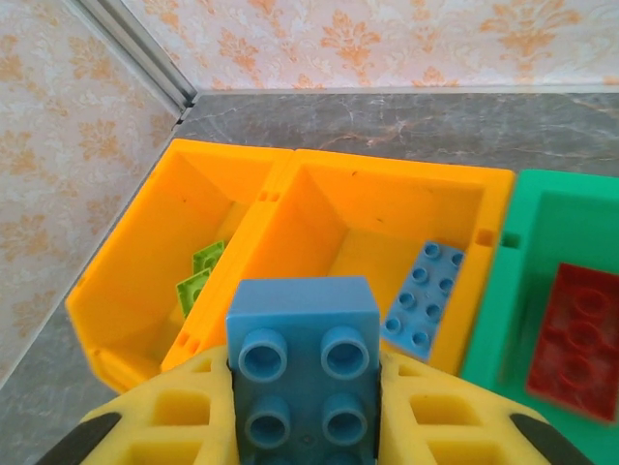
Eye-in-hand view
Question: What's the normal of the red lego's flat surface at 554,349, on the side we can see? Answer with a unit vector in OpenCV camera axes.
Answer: x=-0.41, y=-0.47, z=-0.78

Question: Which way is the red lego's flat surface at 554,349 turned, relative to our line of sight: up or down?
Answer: up

